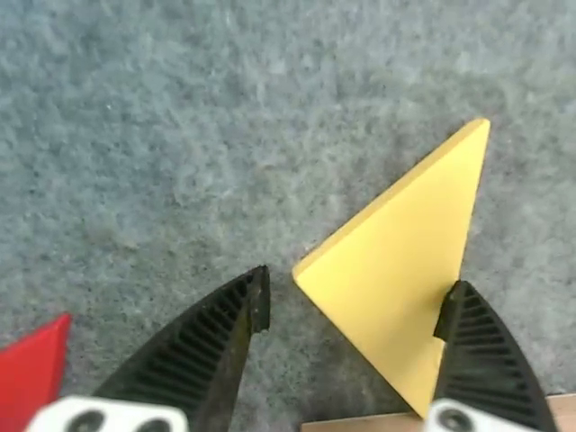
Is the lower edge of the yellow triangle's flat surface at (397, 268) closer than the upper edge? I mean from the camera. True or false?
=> False.
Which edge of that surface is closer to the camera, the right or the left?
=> The left edge.
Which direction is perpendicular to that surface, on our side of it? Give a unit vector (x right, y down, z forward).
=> x=0.17, y=0.22, z=-0.96
